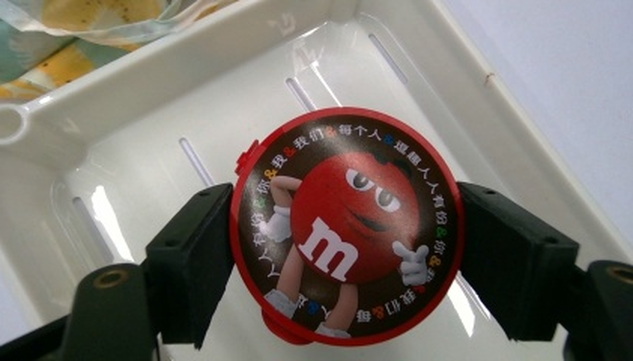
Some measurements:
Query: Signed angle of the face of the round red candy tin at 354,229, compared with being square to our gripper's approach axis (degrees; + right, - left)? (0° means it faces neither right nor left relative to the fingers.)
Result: 0
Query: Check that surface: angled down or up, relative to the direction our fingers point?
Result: Up.
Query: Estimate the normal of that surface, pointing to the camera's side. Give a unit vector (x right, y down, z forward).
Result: x=0.02, y=-0.14, z=-0.99
